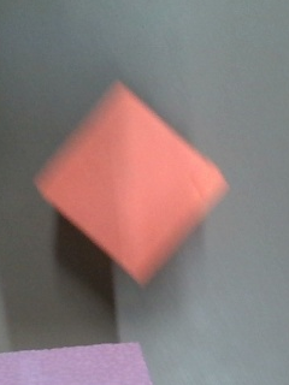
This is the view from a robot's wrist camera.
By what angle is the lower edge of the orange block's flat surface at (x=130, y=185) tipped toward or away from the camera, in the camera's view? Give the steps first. Normal (right, down, forward): [0.01, -0.11, -0.99]
Result: 7 degrees toward the camera
